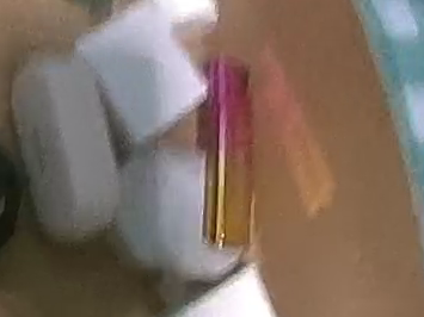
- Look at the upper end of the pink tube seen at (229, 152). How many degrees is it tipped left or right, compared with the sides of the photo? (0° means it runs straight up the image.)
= 1 degree left
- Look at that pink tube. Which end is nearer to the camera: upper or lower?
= lower
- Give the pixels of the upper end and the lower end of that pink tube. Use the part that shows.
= (225, 56) and (229, 248)
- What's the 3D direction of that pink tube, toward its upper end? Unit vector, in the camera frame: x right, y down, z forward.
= x=-0.02, y=-0.97, z=0.24
